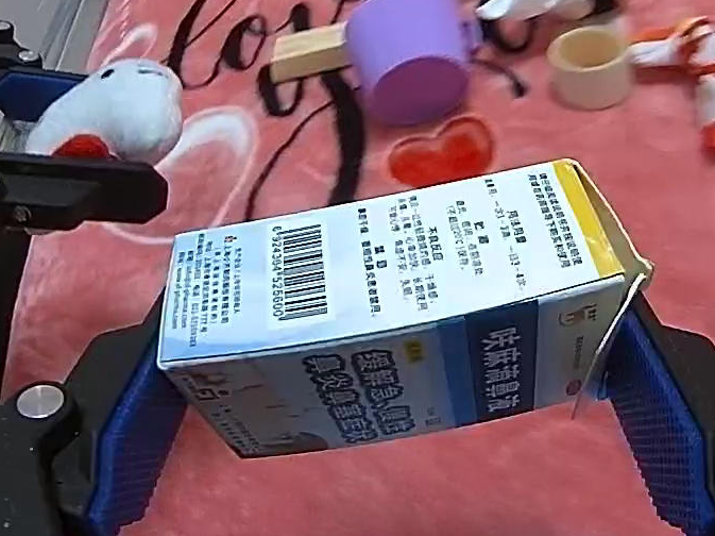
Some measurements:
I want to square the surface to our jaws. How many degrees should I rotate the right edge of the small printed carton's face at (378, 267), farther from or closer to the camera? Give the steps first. Normal (right, down, forward): x=-0.18, y=-0.54, z=-0.82
Line between the fingertips: x=1.00, y=0.01, z=-0.05
Result: turn it 8 degrees farther from the camera
